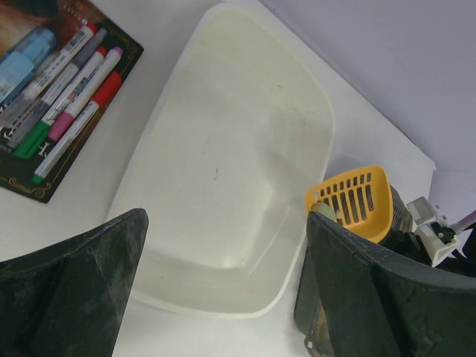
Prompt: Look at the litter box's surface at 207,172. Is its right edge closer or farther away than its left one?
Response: Farther away

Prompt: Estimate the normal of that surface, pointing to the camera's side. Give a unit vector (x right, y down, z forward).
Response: [0.59, 0.05, -0.80]

